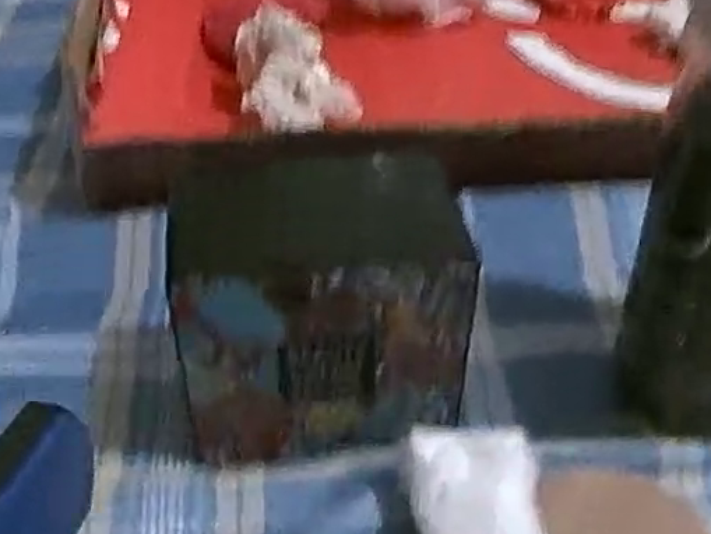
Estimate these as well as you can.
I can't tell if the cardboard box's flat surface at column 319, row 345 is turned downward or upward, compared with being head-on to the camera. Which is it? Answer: down
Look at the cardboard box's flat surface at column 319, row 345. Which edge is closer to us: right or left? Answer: left
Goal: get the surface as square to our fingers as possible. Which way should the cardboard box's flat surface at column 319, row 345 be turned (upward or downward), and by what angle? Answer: turn it up by 17 degrees
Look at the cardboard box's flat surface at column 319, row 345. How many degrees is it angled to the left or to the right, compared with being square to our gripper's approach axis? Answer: right by 13 degrees
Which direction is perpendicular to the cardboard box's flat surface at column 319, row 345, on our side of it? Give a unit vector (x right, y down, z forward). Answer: x=0.14, y=0.63, z=-0.77
